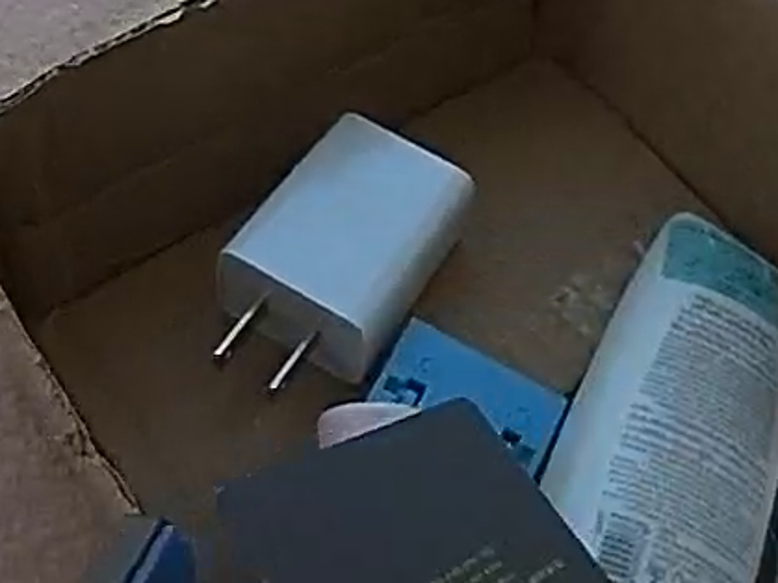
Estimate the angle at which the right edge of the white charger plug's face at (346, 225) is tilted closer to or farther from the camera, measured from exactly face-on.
8 degrees farther from the camera

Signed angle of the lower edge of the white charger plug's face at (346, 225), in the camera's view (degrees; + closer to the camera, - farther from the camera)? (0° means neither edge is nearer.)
35

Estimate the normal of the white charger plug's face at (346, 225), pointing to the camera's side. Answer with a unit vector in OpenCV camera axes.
(0.14, -0.53, -0.84)

